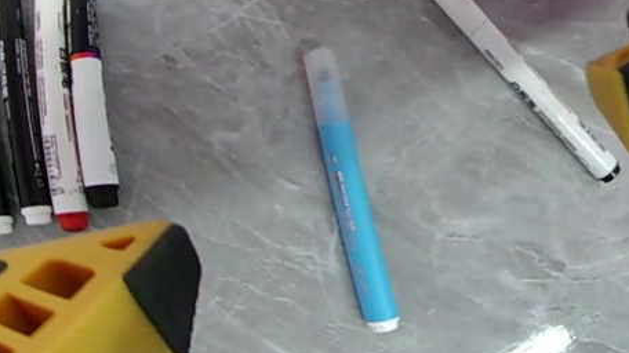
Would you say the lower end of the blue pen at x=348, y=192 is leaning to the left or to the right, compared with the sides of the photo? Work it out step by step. Ends: lower x=387, y=332; upper x=316, y=48
Result: to the right
